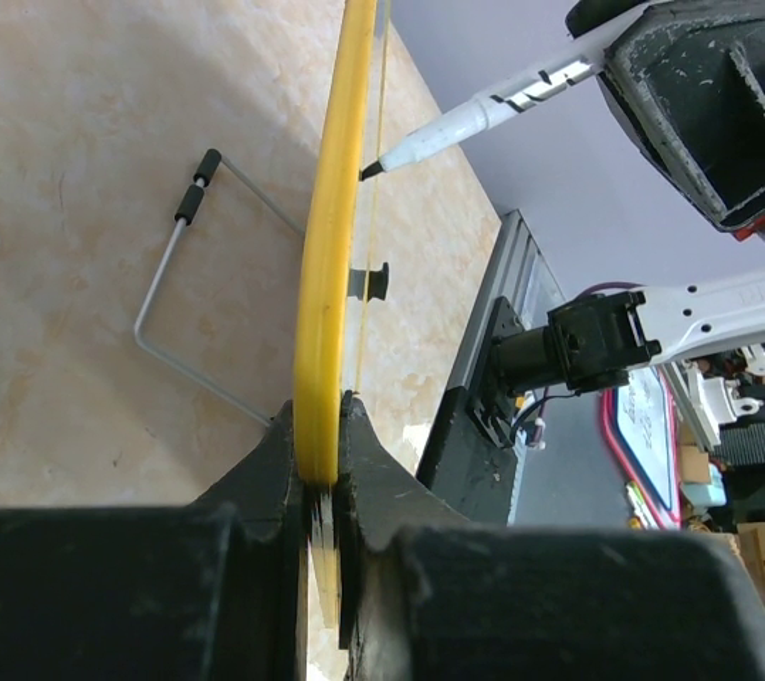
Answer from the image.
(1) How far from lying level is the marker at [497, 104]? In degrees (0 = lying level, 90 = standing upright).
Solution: 62 degrees
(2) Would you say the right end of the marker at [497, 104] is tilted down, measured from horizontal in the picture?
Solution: no
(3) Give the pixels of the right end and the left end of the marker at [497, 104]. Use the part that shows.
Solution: [670, 7] and [361, 179]
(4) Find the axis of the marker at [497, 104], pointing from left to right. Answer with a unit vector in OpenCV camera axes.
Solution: [0.89, -0.44, -0.10]
